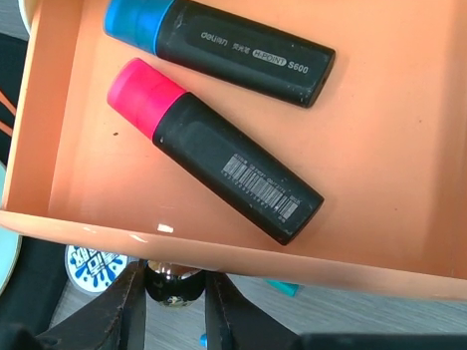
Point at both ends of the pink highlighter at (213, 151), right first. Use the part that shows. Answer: (305, 224) and (118, 74)
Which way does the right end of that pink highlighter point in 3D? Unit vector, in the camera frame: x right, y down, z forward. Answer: [0.75, 0.61, -0.26]
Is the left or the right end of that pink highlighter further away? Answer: Left.
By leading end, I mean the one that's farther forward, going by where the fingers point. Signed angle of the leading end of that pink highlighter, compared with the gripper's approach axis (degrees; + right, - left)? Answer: -48
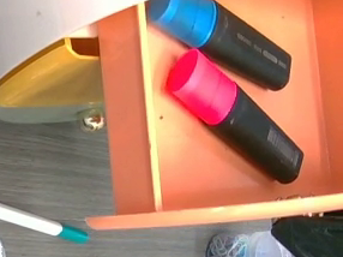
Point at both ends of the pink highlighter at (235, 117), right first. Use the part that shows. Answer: (299, 176) and (175, 63)
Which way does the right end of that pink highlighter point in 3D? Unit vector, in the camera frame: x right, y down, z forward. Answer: [0.61, 0.54, 0.58]
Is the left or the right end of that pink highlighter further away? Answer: Right.
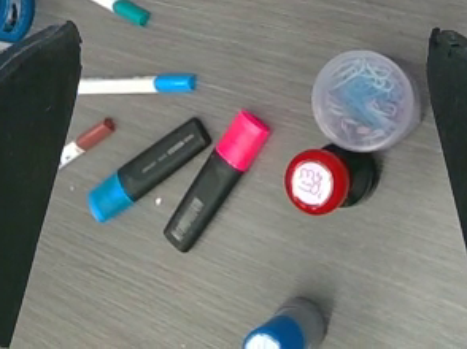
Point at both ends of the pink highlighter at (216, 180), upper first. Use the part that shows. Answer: (257, 119) and (173, 245)
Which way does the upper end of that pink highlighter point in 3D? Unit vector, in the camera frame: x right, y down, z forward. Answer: [0.53, -0.77, -0.36]
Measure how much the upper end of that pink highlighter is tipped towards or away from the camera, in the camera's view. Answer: 23° towards.
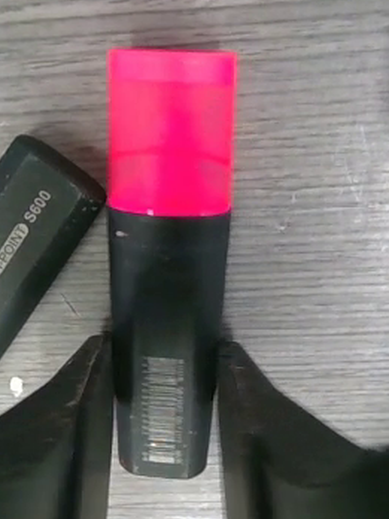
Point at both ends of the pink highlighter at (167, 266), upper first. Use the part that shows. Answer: (175, 50) and (159, 477)
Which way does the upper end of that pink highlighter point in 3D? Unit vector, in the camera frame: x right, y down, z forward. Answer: [0.05, -0.94, -0.35]
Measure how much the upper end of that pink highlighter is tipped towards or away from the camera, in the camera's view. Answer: 24° towards.
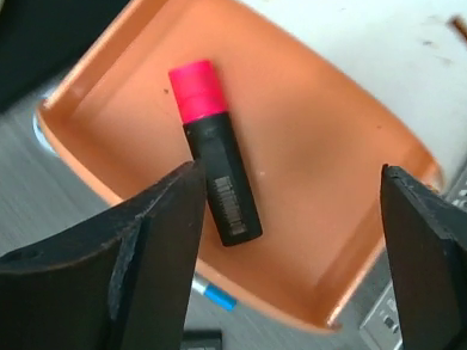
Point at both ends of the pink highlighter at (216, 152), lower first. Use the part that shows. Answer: (245, 241) and (188, 64)
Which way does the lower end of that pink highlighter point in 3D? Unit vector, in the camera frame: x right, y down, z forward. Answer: [0.31, 0.95, 0.04]
